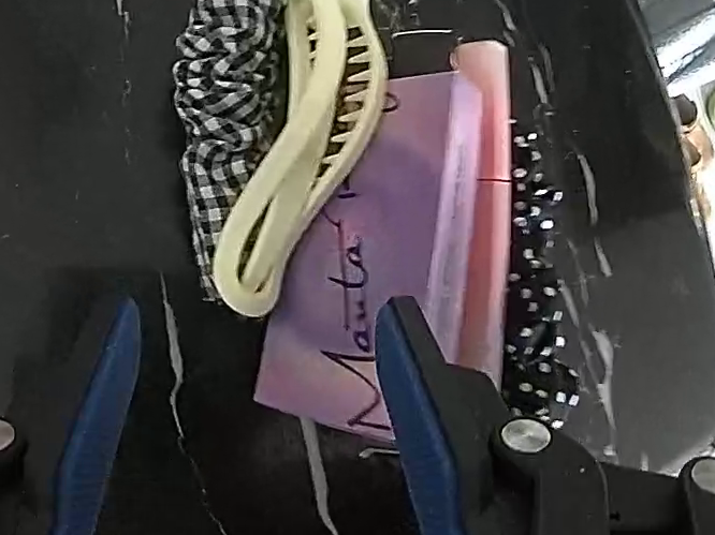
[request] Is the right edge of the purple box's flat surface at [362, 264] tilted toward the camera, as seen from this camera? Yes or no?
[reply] Yes.
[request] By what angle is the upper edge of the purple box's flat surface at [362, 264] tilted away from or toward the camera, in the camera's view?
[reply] 8 degrees away.
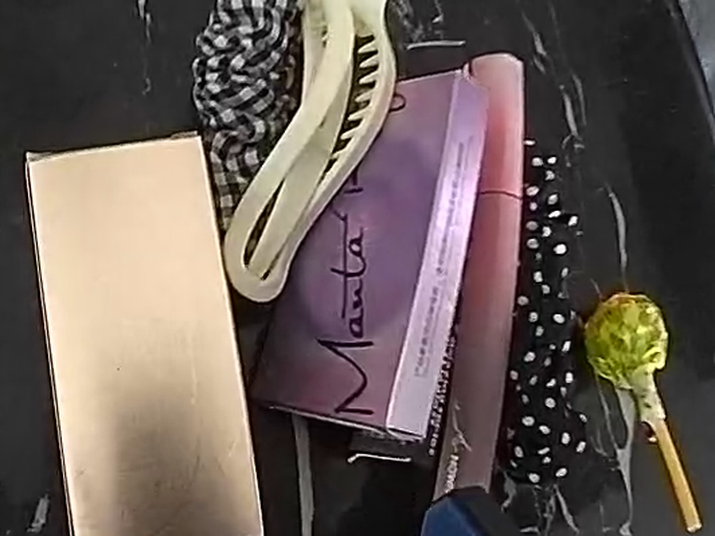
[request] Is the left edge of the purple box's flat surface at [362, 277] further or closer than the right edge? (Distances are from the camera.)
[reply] Further.
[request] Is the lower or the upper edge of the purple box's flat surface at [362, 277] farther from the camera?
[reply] Upper.
